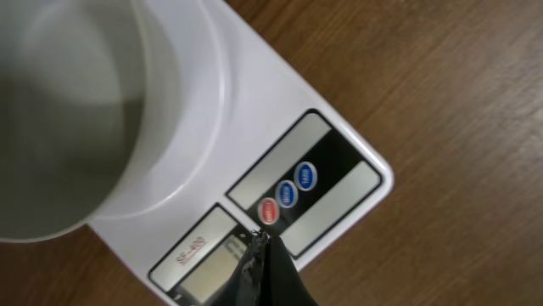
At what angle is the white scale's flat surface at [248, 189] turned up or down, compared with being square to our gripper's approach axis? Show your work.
Normal (right, down, forward): (-0.10, 0.17, -0.98)
Fingers: (0.00, -0.44, 0.90)
Result: 16° up.
